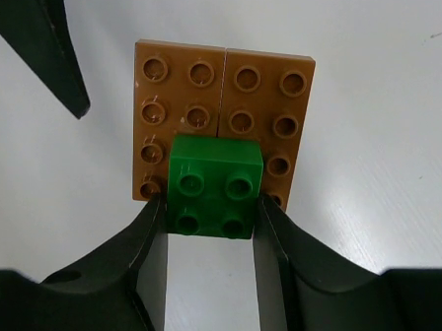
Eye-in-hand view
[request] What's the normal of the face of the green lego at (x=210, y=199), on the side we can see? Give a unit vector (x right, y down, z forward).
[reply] [0.03, 0.43, -0.90]
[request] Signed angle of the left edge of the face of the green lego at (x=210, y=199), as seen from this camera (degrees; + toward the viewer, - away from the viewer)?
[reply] 0
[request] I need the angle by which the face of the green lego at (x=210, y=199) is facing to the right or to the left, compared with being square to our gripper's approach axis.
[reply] Right by 1°
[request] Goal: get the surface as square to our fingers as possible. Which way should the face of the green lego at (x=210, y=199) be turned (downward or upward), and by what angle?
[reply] Turn it down by 26°
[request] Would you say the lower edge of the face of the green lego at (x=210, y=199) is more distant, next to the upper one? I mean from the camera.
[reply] Yep
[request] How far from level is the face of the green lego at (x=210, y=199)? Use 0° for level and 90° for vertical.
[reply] 32°
